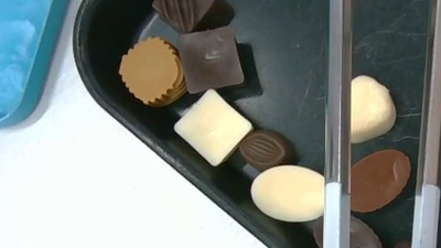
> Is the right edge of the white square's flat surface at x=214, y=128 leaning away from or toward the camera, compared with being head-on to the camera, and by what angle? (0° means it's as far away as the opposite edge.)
Toward the camera by 18°.
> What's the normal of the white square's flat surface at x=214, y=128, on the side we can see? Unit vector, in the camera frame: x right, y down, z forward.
[-0.29, -0.11, -0.95]
